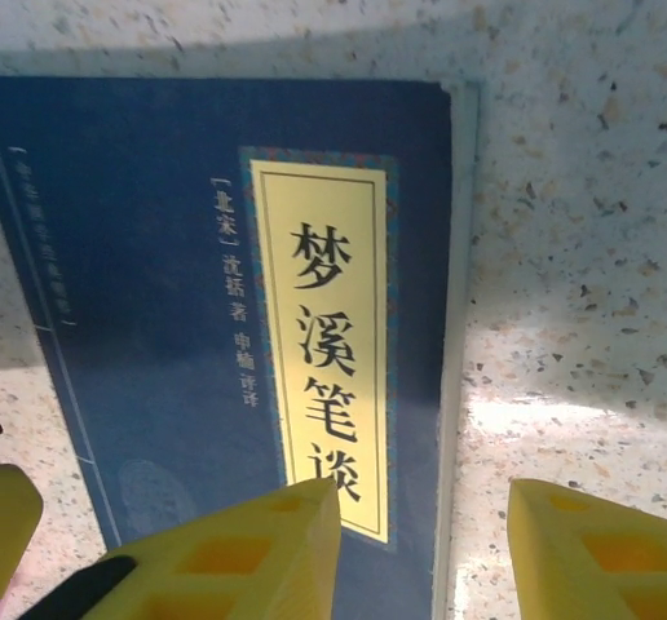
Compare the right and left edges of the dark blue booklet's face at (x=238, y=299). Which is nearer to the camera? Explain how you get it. Normal (right, down, forward): x=-0.47, y=0.40, z=-0.79
Result: The right edge.
